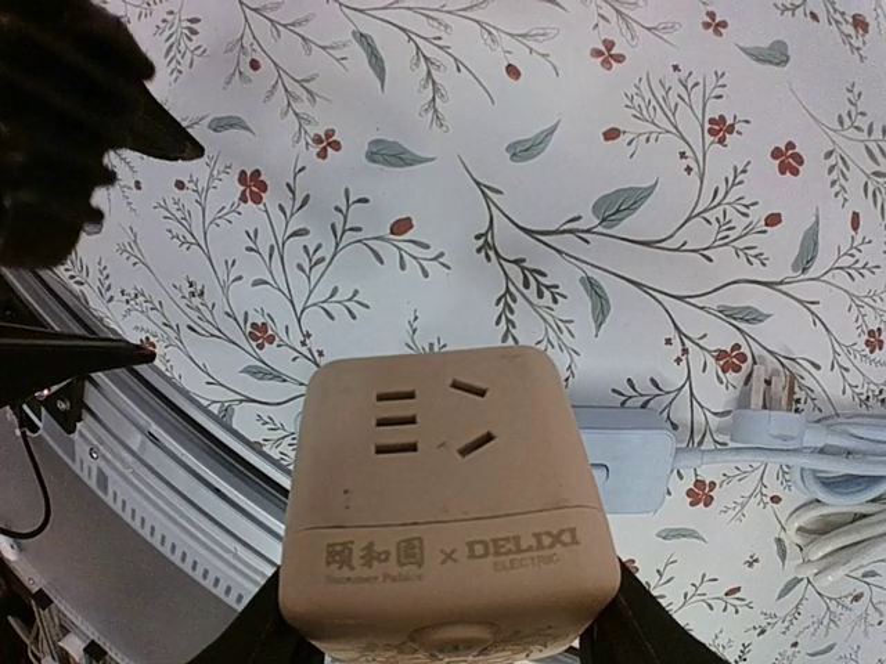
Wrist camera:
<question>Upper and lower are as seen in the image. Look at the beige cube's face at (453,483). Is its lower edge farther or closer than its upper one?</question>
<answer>Closer.</answer>
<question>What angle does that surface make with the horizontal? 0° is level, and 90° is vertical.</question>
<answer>65 degrees.</answer>
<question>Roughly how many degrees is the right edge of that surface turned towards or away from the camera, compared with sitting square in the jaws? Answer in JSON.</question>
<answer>{"direction": "towards", "degrees": 2}</answer>
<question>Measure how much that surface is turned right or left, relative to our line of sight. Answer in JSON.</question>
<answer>{"direction": "left", "degrees": 2}</answer>
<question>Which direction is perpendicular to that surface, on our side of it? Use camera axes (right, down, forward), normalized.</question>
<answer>x=-0.05, y=-0.76, z=-0.65</answer>
